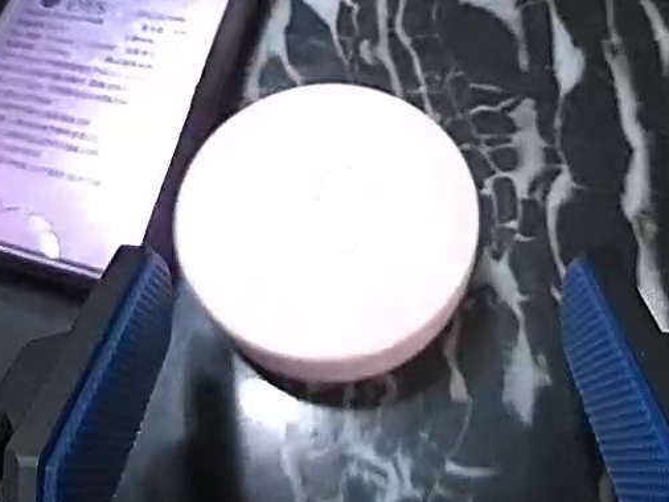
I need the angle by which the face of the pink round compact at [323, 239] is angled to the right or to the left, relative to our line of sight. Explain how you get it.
Normal (right, down, forward): x=-0.07, y=-0.33, z=-0.94
Result: to the left by 5 degrees
